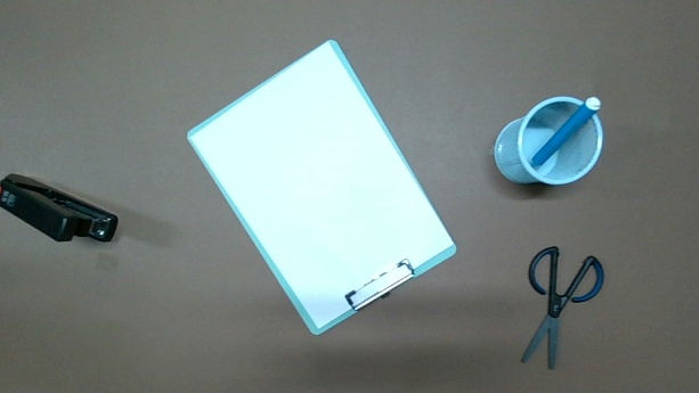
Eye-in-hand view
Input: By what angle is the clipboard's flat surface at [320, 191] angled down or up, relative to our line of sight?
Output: 3° up
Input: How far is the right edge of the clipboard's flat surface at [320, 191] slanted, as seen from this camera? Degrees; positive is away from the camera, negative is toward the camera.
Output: -7
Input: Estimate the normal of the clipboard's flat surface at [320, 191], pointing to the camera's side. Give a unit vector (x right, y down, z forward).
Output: (-0.06, -0.05, -1.00)
